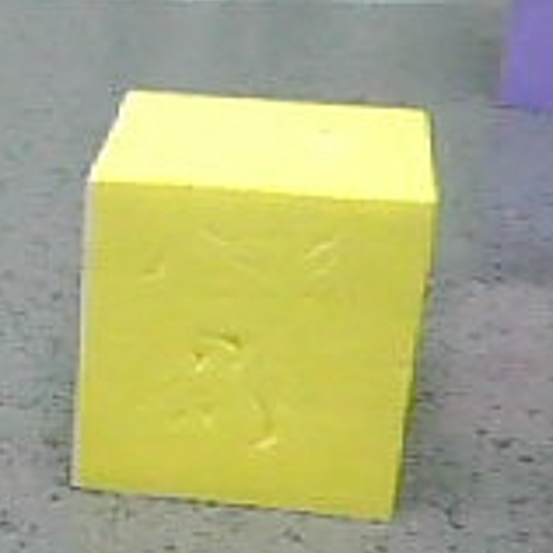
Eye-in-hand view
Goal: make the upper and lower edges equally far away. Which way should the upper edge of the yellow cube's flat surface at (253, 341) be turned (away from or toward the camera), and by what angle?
turn it 22 degrees away from the camera
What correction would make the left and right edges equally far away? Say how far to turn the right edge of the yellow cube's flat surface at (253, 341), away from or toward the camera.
turn it 3 degrees away from the camera
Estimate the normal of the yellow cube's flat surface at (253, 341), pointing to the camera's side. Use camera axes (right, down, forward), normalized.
(-0.04, 0.34, -0.94)
